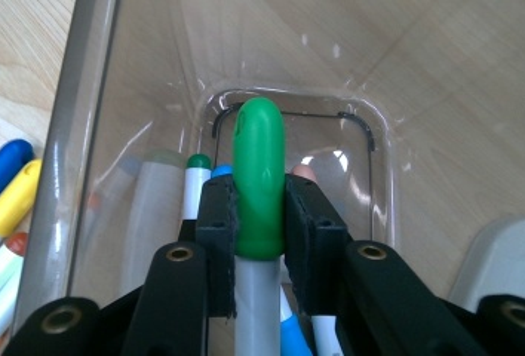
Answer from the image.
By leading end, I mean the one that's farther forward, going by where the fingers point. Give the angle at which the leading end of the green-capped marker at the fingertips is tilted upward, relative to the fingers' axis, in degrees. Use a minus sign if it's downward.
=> 60
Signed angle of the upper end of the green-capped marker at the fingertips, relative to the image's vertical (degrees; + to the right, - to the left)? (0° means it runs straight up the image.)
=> 1
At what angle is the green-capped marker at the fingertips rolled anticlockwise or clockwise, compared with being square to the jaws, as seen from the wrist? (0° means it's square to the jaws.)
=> clockwise by 3 degrees
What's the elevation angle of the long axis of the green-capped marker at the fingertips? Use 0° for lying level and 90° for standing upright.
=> 2 degrees
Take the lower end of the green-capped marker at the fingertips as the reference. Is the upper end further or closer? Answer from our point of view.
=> further
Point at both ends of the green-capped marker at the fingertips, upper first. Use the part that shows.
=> (x=263, y=98) and (x=259, y=259)
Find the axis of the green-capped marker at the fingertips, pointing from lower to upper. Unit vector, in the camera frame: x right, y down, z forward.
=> (0.02, -0.98, 0.22)
